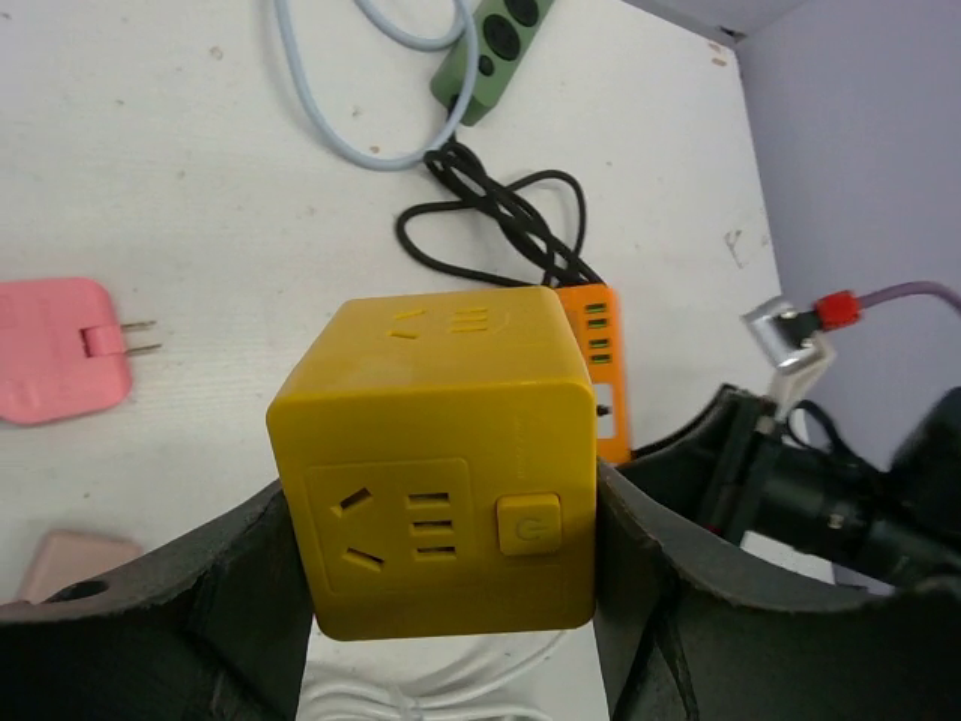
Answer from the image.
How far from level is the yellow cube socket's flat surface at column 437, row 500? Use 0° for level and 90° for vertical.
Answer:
45°.
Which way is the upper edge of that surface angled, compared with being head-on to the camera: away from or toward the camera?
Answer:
Toward.
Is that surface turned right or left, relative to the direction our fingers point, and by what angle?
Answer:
0°.
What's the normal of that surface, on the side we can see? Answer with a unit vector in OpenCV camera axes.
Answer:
x=0.00, y=0.35, z=-0.94
